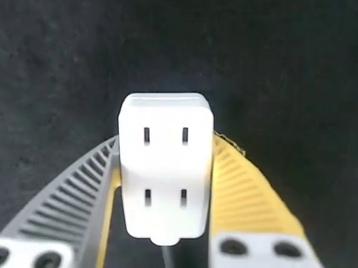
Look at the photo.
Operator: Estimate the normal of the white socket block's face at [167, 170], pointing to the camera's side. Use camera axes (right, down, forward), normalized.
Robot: [0.05, 0.37, -0.93]
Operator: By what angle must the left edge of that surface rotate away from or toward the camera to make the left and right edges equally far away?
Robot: turn it away from the camera by 1°
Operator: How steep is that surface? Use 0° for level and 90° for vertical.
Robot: 2°
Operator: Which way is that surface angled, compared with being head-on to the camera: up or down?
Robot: down
